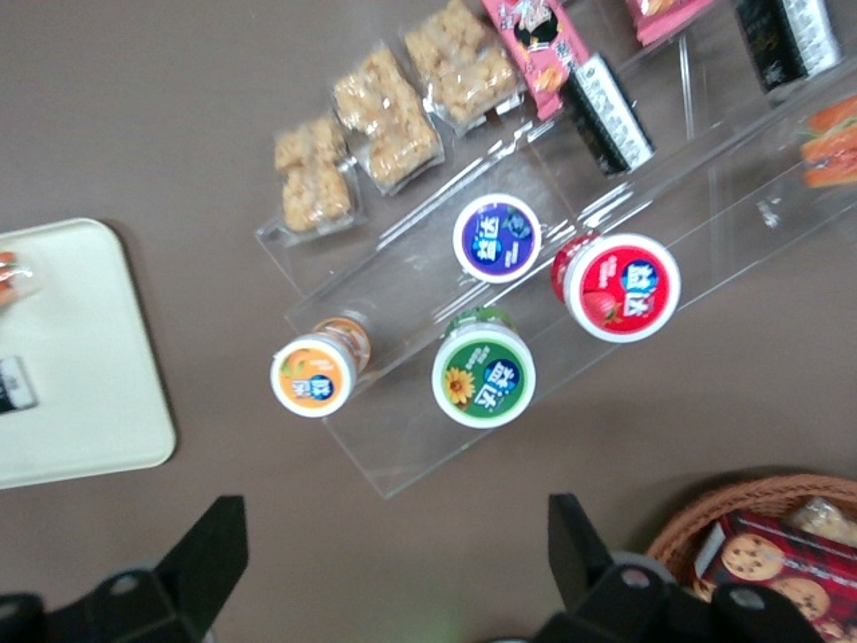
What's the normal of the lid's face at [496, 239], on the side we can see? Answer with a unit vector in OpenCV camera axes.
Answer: x=-0.08, y=0.18, z=-0.98
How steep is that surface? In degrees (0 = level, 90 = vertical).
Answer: 1 degree
